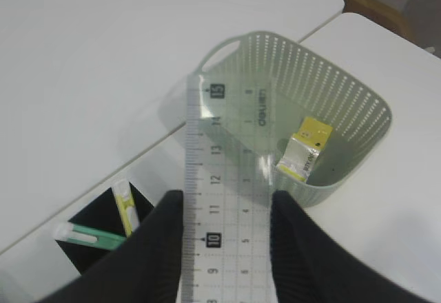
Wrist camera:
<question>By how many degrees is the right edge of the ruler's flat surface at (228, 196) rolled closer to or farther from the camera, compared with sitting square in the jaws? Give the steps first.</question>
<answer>Normal (right, down, forward): [0.01, 0.00, -1.00]
Line between the fingertips: [1.00, 0.01, 0.00]
Result: 1° farther</answer>
